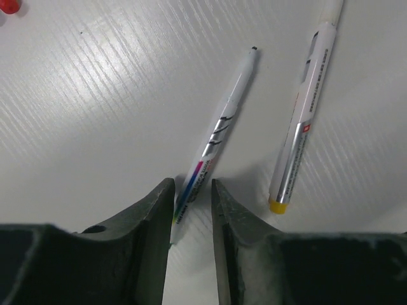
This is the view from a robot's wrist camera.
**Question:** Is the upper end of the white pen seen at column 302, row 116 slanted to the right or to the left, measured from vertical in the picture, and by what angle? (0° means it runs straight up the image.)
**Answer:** right by 16°

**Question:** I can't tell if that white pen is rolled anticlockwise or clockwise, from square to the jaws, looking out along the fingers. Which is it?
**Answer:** clockwise

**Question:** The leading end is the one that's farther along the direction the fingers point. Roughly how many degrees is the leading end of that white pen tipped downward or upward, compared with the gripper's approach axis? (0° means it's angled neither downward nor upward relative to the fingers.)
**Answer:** up by 56°

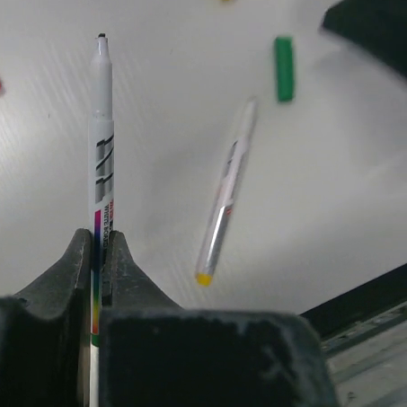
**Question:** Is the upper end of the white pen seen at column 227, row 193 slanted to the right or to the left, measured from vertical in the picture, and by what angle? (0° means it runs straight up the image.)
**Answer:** right by 17°

